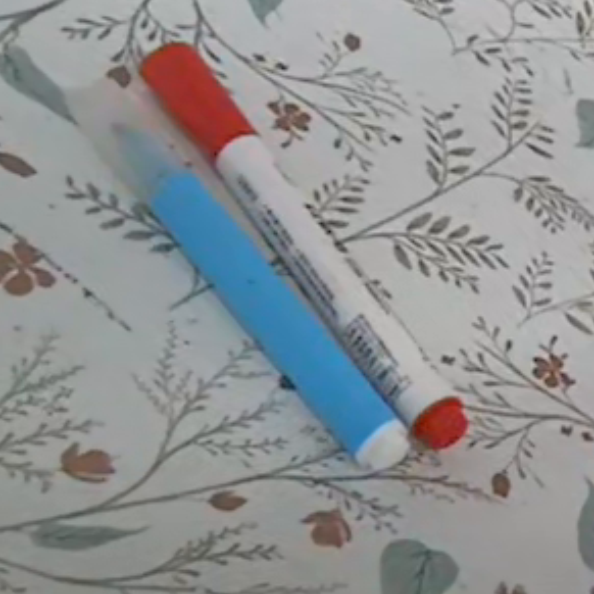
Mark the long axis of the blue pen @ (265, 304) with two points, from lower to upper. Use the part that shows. (399, 463) and (118, 127)
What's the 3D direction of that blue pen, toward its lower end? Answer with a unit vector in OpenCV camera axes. (0.54, 0.67, -0.50)
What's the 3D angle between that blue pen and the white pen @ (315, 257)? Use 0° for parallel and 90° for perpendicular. 4 deg
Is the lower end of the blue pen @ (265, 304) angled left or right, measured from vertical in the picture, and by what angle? Right by 40 deg
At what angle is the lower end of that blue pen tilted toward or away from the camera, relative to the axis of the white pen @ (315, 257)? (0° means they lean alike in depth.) Away by 3 deg
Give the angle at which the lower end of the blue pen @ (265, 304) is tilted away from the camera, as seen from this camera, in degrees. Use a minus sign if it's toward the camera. -31
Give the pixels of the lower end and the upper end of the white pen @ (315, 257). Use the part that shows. (455, 444) and (158, 48)
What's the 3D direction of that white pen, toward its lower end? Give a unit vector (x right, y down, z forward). (0.48, 0.69, -0.54)
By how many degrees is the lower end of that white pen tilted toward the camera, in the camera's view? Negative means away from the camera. 34
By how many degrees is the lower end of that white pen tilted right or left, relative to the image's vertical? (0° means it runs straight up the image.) Right by 37 deg
